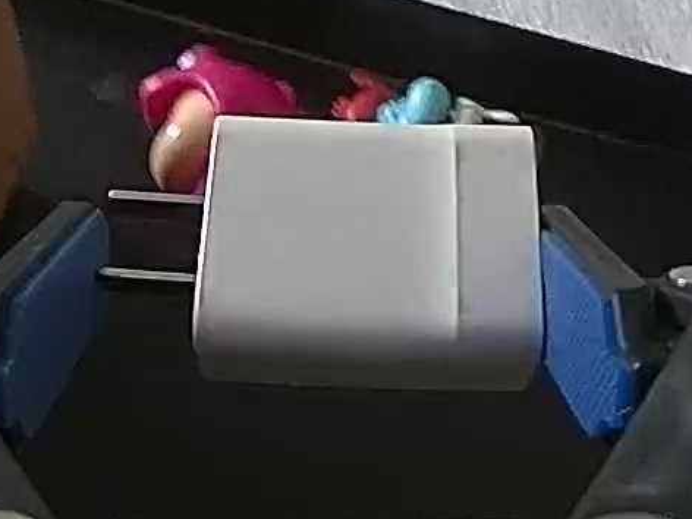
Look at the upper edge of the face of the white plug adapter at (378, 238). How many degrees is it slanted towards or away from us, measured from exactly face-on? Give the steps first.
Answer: Normal (right, down, forward): (-0.01, -0.41, -0.91)
Result: 25 deg away
